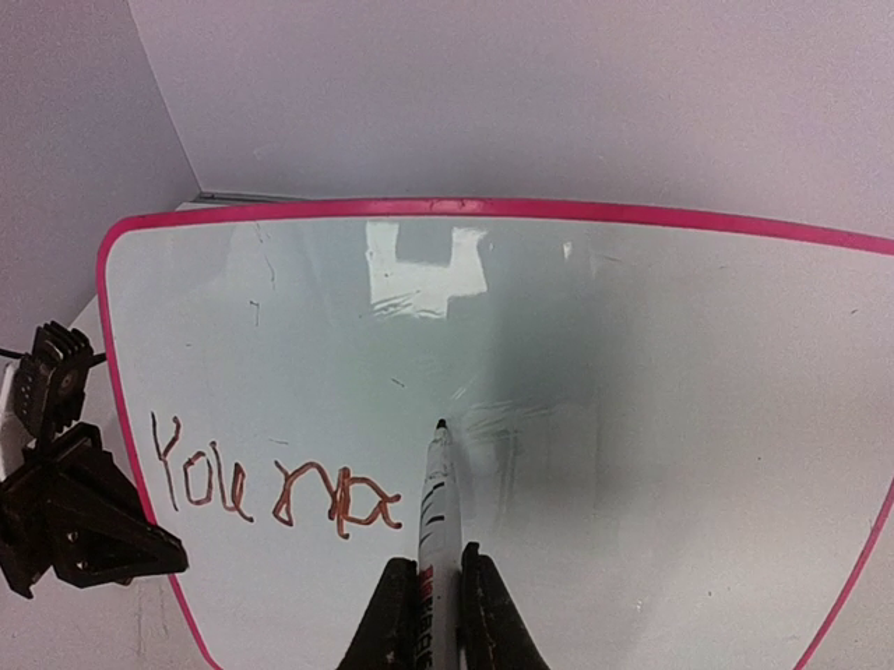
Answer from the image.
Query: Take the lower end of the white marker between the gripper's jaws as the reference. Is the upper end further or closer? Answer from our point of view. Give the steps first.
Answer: Ends: upper (440, 419); lower (438, 669)
Axis, lower to upper (right, down, forward): [-0.01, -0.16, 0.99]
Result: further
